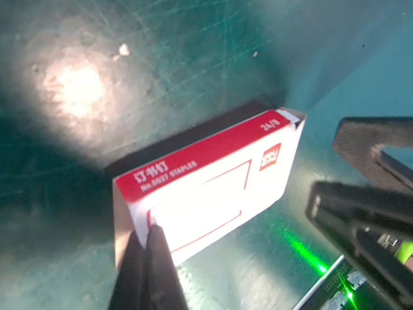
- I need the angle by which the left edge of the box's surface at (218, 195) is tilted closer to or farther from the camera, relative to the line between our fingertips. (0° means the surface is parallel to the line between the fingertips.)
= closer by 30 degrees
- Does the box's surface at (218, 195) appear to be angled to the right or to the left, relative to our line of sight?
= right
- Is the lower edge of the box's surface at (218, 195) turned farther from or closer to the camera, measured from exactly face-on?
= farther
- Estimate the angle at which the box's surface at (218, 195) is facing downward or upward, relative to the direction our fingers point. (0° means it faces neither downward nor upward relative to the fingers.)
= 0 degrees
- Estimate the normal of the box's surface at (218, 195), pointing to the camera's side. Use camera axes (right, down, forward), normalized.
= [0.63, 0.56, -0.54]
